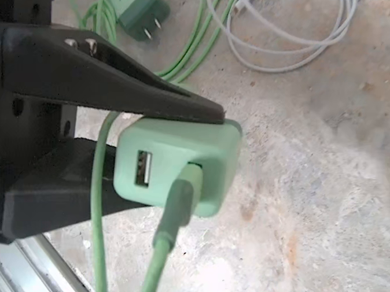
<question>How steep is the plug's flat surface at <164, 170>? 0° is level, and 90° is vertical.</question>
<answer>16°</answer>
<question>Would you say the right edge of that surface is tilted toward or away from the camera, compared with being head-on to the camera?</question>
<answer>toward</answer>
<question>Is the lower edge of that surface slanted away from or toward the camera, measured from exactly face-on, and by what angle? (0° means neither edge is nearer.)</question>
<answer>away by 9°</answer>
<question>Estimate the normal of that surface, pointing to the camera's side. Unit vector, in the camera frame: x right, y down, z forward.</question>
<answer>[-0.31, 0.09, -0.95]</answer>
